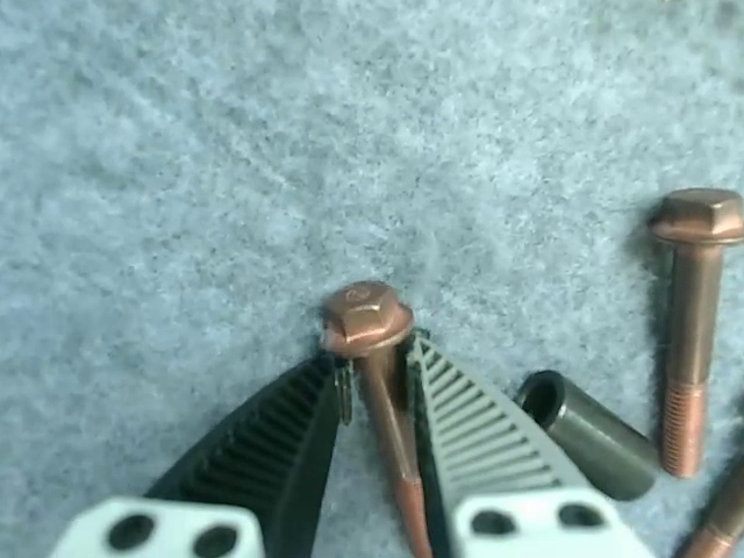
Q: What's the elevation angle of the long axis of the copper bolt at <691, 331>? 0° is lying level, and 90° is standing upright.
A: 7°
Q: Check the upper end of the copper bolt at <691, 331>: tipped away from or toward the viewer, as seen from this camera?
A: toward
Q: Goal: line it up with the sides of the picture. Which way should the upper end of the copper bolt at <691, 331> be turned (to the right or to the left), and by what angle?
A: turn it left by 4°
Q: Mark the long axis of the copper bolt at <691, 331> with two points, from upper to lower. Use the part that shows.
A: <702, 188> and <680, 476>
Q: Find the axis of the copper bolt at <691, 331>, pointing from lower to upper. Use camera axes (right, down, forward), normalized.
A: x=-0.14, y=-0.93, z=-0.34
